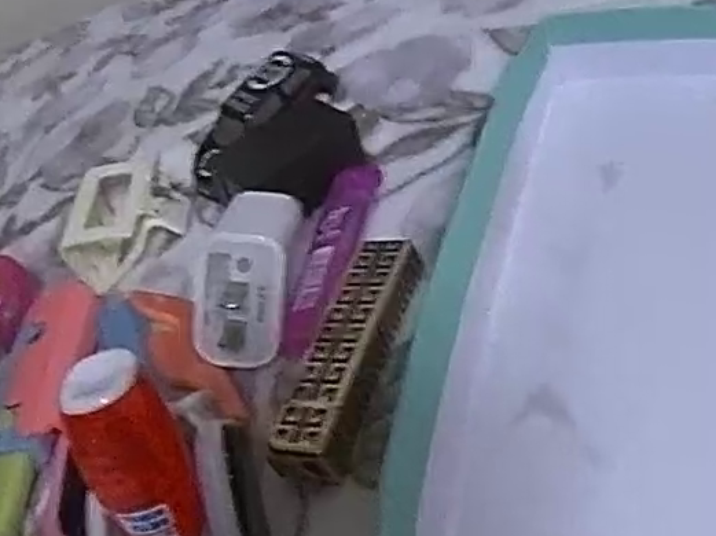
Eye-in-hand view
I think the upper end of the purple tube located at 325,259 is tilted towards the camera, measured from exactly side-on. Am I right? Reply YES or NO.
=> NO
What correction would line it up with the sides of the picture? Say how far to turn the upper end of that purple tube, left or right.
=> Turn it 21° left.
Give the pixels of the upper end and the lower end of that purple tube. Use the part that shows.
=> 366,161 and 290,358
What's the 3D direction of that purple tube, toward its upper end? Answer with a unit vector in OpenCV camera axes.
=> (0.25, -0.72, 0.65)
